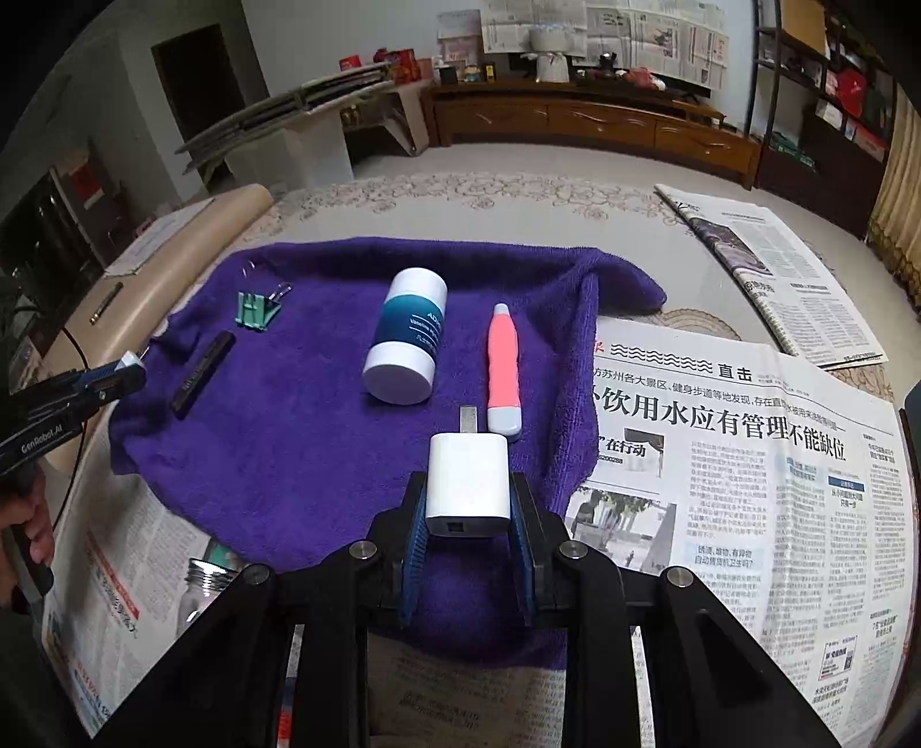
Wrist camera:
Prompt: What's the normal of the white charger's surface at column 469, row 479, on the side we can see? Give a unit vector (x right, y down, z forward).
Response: [0.04, -0.60, -0.80]

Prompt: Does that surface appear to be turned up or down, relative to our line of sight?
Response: Up.

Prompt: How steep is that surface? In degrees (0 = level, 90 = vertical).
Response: 9 deg.

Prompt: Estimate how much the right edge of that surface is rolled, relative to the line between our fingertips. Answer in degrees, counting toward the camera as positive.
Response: -3

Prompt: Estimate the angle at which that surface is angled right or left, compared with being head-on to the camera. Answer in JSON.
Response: {"direction": "right", "degrees": 4}

